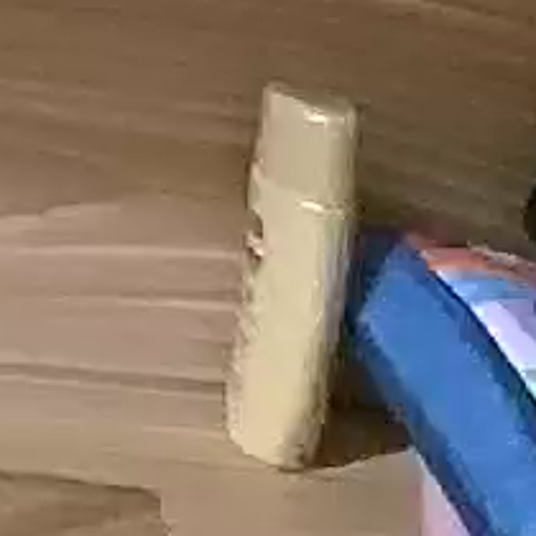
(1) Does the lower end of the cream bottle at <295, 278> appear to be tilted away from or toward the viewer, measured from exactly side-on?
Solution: Away
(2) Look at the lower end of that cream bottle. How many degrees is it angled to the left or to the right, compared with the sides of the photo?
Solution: 5° left
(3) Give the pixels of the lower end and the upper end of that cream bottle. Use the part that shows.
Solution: <272, 464> and <308, 92>
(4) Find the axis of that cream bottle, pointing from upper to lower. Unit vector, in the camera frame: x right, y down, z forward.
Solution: (-0.14, 0.95, 0.30)
